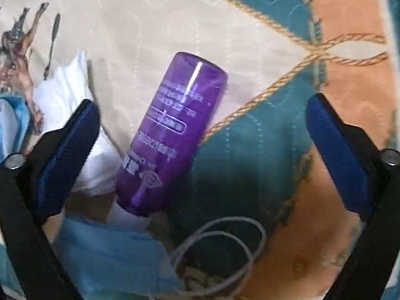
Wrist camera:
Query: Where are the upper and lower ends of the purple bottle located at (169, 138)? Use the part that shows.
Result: (205, 59) and (132, 215)
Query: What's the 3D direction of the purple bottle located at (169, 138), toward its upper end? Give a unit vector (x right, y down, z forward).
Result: (0.40, -0.91, -0.09)
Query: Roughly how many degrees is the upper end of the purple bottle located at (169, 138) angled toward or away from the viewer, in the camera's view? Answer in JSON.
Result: {"direction": "toward", "degrees": 6}
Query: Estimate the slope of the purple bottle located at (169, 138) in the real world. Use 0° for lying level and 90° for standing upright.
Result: 2°.
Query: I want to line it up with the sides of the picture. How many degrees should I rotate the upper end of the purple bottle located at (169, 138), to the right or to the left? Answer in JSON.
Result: {"turn": "left", "degrees": 25}
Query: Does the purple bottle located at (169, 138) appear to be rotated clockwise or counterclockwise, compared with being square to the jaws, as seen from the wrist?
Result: CW.
